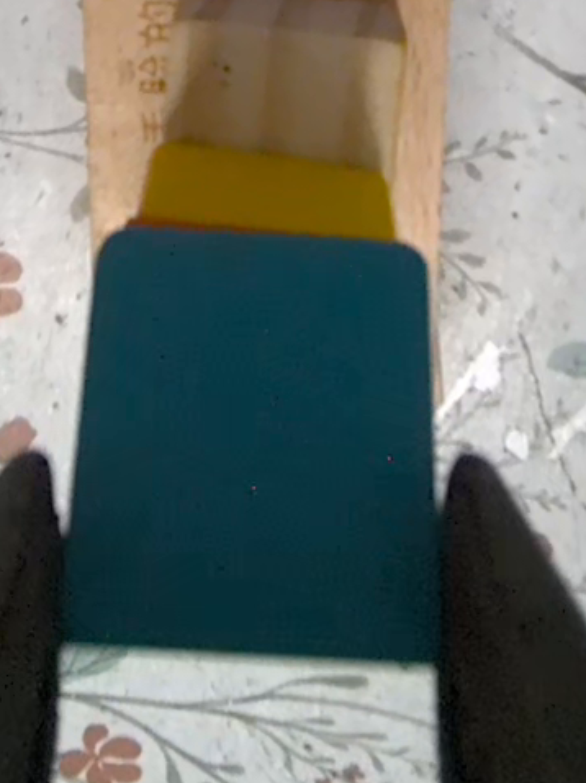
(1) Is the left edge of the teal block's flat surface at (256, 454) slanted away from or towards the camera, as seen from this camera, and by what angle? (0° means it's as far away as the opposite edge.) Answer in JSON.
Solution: {"direction": "towards", "degrees": 1}
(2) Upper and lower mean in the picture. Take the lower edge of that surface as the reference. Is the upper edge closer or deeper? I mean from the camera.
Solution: Deeper
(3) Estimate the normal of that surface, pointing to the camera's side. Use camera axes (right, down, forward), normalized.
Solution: x=0.04, y=-0.24, z=-0.97
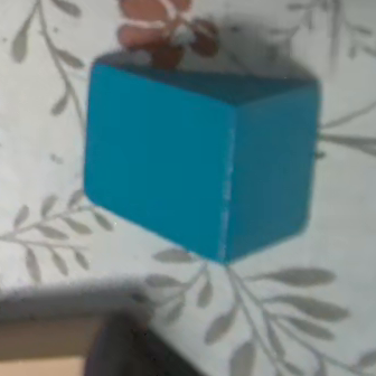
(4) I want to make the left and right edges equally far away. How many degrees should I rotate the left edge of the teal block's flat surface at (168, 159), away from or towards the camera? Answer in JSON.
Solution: {"turn": "towards", "degrees": 33}
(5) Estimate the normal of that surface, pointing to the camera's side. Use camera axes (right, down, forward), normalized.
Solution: x=-0.52, y=0.22, z=-0.82
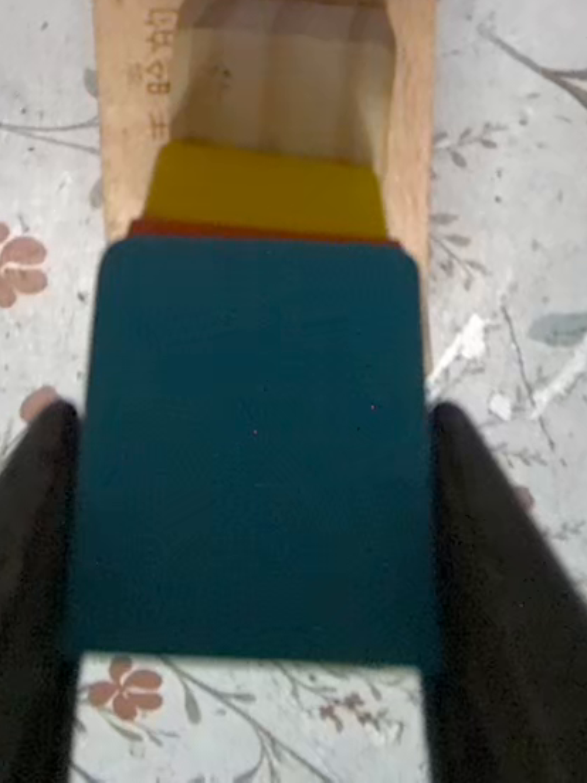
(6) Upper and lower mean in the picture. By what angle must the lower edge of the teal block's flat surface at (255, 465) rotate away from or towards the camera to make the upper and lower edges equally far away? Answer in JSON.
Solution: {"turn": "towards", "degrees": 7}
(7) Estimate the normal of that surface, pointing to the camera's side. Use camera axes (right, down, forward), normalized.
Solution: x=0.02, y=0.07, z=-1.00
